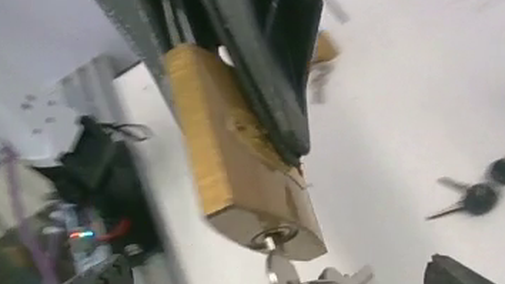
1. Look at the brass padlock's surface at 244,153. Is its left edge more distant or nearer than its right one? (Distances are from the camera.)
Nearer.
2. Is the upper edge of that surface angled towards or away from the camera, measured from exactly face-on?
Away from the camera.
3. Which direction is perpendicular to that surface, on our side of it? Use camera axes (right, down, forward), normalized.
x=0.78, y=-0.46, z=-0.41
